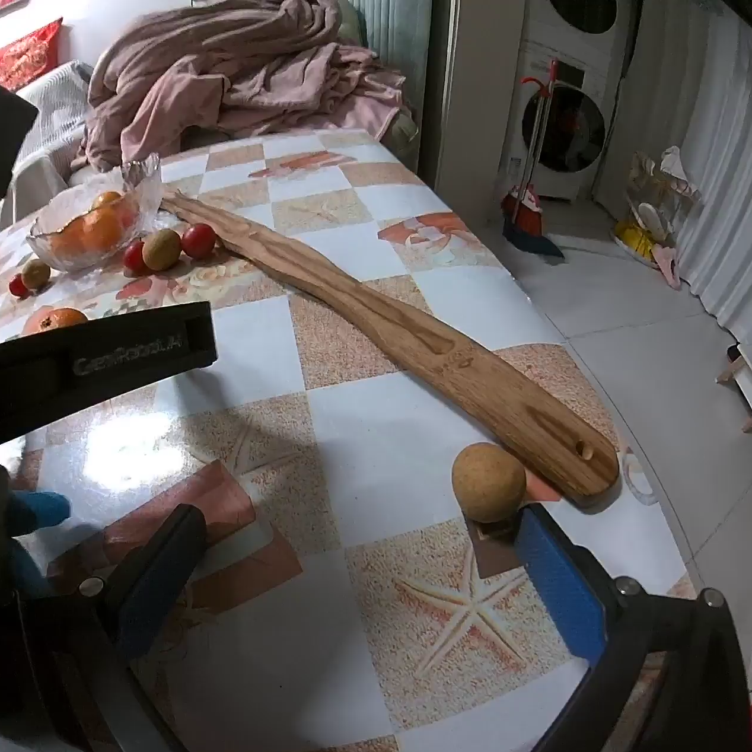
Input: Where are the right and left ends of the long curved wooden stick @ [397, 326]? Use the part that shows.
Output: [612, 486] and [164, 194]
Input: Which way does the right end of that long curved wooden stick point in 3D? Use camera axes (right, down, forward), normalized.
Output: (0.73, 0.55, -0.41)
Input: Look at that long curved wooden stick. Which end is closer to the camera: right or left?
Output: right
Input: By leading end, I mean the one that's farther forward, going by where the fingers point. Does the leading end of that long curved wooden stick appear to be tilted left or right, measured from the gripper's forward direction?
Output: left
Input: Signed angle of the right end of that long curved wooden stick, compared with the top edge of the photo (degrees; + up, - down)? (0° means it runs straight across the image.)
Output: -33
